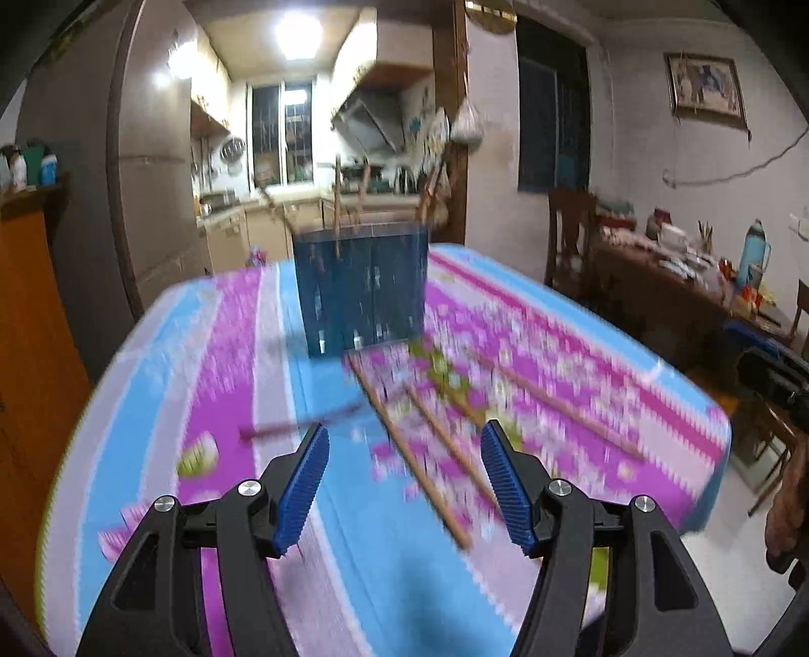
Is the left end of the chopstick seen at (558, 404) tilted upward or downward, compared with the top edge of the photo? Upward
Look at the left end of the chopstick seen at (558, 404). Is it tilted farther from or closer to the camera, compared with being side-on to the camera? Farther from the camera
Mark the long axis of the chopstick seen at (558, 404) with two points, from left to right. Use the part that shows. (467, 349) and (645, 460)
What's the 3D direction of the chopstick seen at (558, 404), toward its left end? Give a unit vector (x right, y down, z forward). (-0.61, -0.38, 0.70)
